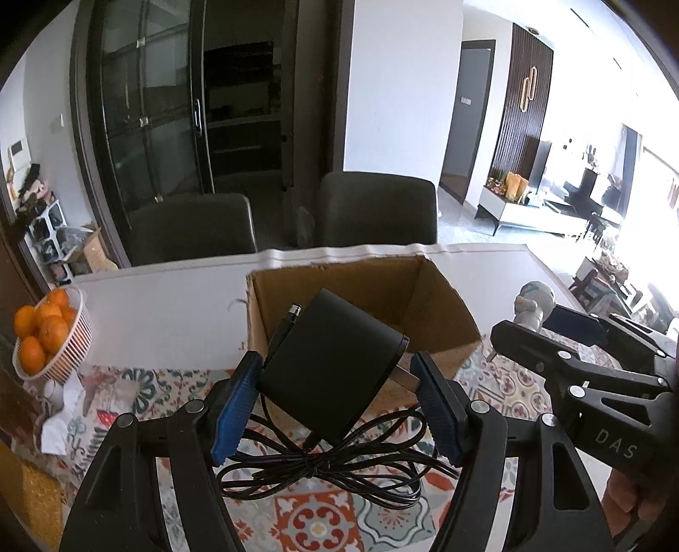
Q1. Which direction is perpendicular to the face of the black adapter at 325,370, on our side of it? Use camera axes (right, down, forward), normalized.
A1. [-0.08, -0.29, -0.95]

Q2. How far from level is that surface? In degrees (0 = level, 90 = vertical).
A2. 33 degrees.

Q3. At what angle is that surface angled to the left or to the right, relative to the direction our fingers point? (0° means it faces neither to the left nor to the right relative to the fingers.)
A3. To the left by 7 degrees.

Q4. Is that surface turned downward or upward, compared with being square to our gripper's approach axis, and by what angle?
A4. Upward by 30 degrees.

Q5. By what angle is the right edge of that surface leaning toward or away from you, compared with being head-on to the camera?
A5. Toward me by 7 degrees.

